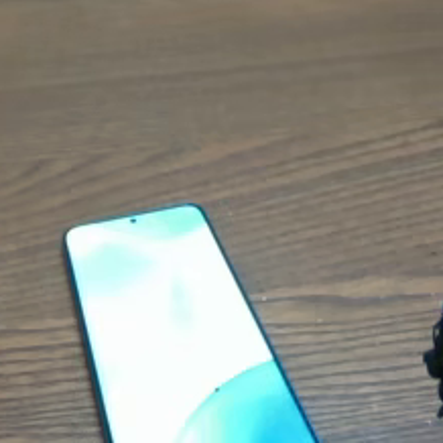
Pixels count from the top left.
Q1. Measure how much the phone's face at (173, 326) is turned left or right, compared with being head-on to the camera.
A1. 0 degrees

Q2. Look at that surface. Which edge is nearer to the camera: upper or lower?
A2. lower

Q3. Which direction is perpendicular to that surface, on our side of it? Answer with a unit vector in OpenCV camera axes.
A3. [0.04, -0.73, -0.68]

